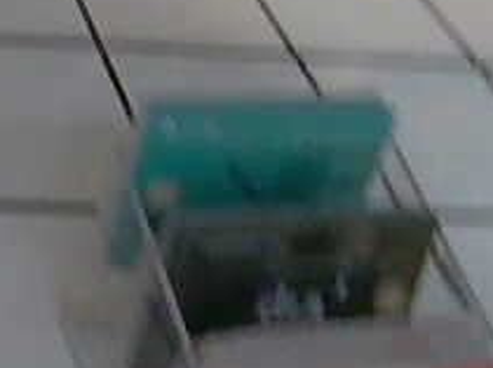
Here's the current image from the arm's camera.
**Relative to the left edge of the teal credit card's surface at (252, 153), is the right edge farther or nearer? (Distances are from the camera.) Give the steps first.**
Normal (right, down, forward): [0.59, 0.28, -0.76]
Result: farther

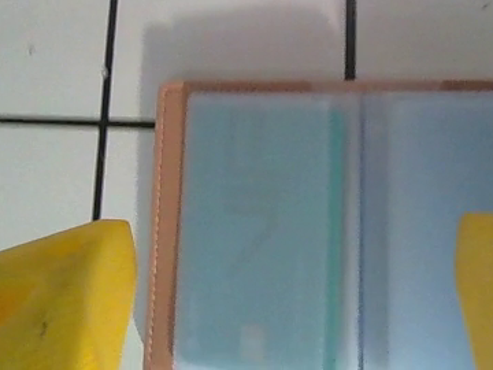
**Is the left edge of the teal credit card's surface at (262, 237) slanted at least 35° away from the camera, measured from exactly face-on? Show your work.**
Normal (right, down, forward): [-0.39, 0.05, -0.92]
Result: no

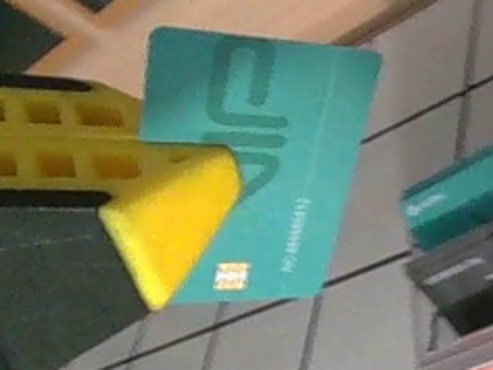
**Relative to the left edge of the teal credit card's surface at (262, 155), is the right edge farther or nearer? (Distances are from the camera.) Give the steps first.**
Normal (right, down, forward): [0.15, 0.56, -0.81]
Result: farther

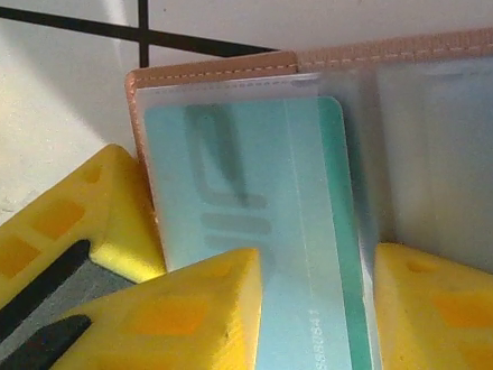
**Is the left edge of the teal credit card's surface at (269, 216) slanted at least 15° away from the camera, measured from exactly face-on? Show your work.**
Normal (right, down, forward): [-0.57, 0.33, -0.76]
Result: yes

